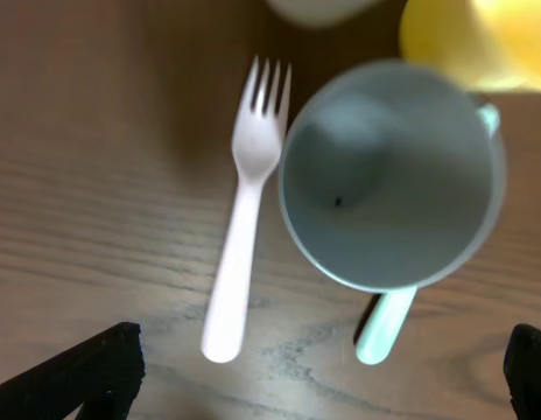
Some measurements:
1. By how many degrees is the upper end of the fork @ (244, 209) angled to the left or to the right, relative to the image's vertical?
to the right by 9°
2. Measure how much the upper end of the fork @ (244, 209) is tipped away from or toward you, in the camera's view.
toward me by 12°
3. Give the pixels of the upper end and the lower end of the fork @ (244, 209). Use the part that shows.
(269, 60) and (220, 362)
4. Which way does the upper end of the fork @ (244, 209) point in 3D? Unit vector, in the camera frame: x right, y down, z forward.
(0.16, -0.97, -0.17)
